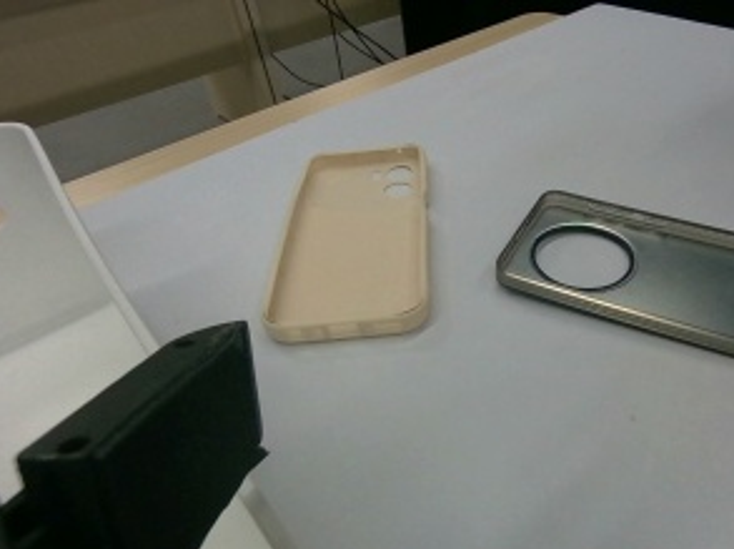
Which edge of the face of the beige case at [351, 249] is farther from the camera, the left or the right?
Left.
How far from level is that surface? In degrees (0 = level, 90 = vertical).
1°.
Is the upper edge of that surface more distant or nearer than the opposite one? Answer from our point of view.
More distant.
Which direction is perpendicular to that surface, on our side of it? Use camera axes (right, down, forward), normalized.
[-0.16, -0.77, -0.62]
